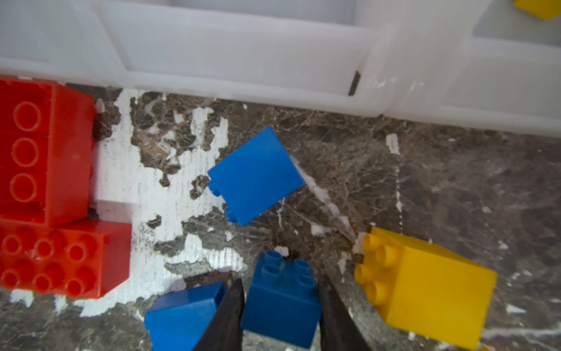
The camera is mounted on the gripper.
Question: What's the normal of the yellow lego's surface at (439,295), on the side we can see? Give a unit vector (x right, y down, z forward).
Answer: [-0.02, 0.02, -1.00]

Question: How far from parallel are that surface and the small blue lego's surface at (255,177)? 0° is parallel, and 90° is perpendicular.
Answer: 1 deg

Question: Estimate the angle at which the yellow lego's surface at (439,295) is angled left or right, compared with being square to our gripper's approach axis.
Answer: 3 deg left

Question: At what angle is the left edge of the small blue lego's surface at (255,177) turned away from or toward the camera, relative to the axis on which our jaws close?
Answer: 3 deg away

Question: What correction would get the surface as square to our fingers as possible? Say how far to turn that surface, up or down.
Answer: Turn it 25 deg down

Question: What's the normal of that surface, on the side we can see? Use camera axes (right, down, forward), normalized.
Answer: [-0.04, 0.02, -1.00]

